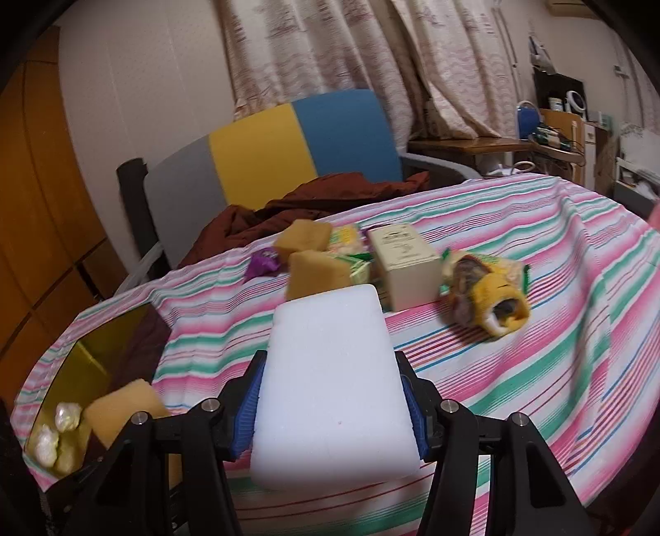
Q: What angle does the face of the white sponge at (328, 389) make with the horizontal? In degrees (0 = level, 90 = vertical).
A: 4°.
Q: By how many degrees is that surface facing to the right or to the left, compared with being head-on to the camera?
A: 12° to the left.
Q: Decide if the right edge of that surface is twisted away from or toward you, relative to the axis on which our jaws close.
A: Toward me.
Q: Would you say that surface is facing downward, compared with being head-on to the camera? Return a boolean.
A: False
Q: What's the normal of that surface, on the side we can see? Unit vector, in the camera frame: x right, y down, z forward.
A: [-0.18, -0.84, -0.51]
